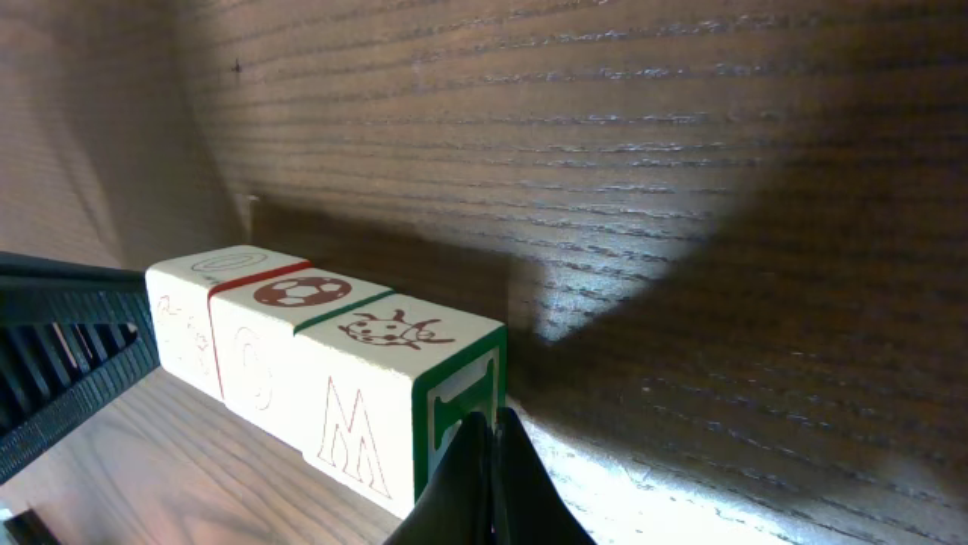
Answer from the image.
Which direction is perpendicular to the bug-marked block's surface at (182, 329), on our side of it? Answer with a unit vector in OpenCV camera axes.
x=-0.54, y=0.20, z=-0.82

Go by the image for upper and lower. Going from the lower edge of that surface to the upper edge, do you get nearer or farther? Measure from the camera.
nearer

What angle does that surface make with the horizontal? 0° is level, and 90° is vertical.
2°

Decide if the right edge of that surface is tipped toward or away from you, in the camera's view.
toward

